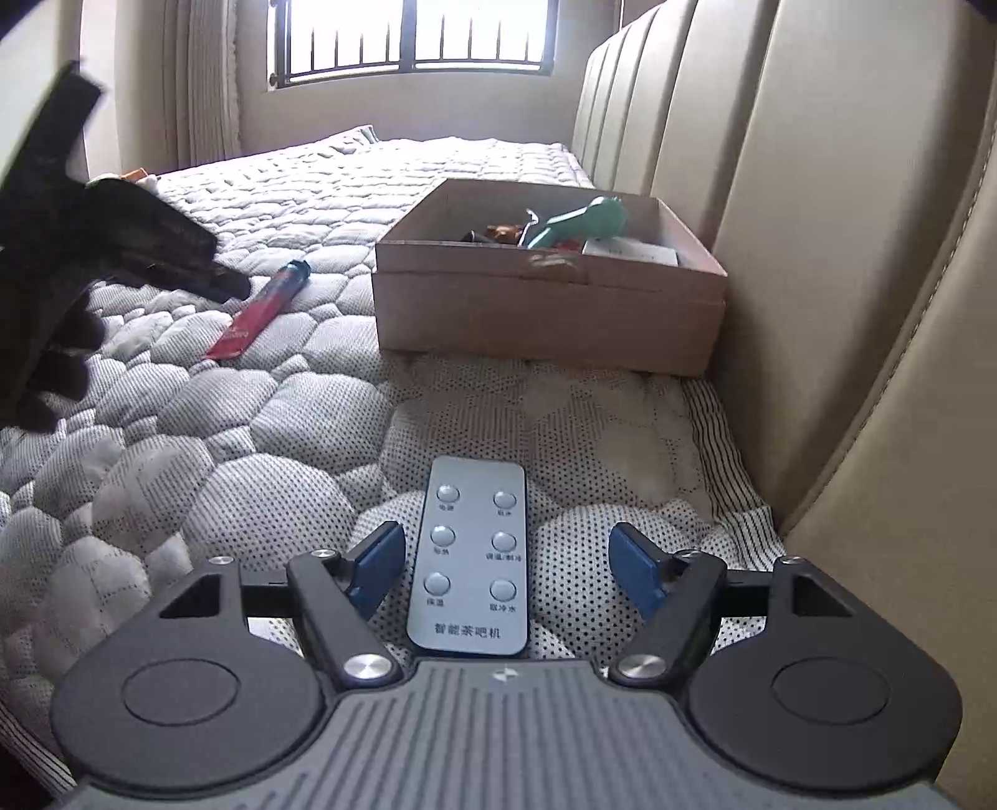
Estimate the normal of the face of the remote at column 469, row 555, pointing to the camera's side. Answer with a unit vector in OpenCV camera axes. x=0.08, y=-0.88, z=-0.47
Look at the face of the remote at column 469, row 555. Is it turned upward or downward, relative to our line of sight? upward
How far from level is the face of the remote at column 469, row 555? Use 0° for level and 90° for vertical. 11 degrees
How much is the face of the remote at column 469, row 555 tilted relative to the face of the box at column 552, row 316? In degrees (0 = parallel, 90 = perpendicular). 80 degrees
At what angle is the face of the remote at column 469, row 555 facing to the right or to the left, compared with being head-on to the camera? to the right by 3 degrees
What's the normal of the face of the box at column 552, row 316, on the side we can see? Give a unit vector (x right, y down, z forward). x=-0.10, y=0.61, z=-0.79
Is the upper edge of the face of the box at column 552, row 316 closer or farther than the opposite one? closer
